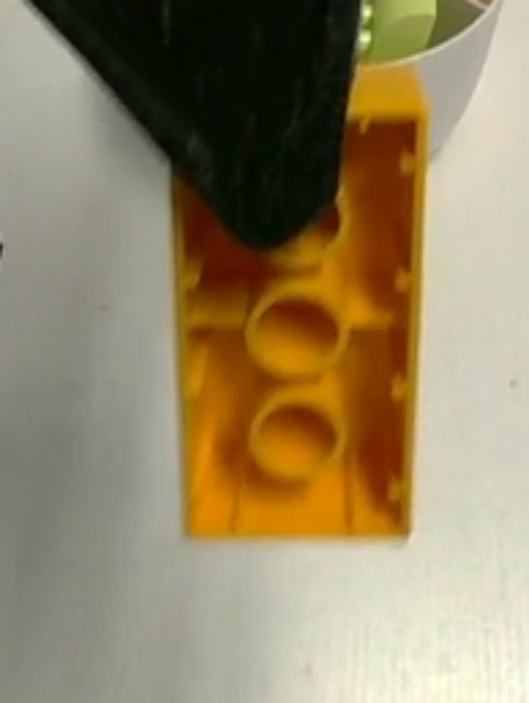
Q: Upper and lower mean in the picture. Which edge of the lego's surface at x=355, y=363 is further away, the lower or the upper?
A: the lower edge
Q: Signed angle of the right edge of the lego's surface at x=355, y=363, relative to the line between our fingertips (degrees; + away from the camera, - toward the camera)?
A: -1
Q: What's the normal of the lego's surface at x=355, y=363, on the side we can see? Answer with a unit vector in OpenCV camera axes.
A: (-0.08, 0.43, -0.90)
